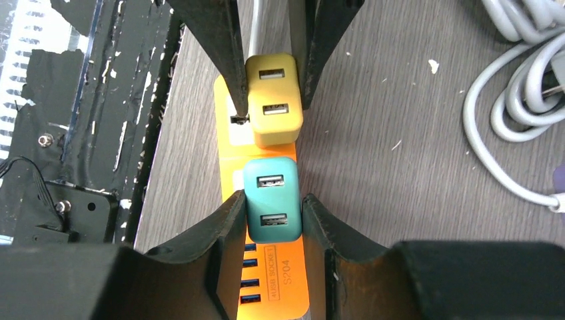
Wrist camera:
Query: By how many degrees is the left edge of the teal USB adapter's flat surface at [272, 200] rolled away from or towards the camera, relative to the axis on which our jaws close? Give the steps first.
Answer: Normal (right, down, forward): [-0.06, -0.10, -0.99]
Line between the fingertips: [1.00, 0.00, 0.02]
Result: Away by 4 degrees.
